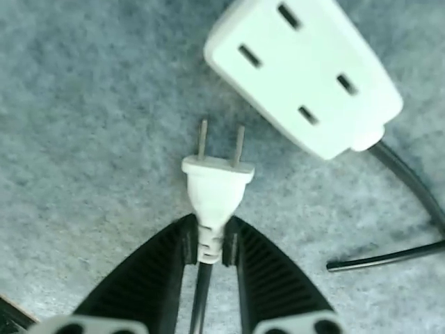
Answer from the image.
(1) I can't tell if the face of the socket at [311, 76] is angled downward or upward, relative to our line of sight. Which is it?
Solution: down
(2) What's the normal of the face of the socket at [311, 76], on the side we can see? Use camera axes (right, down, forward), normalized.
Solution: x=-0.08, y=0.60, z=-0.79
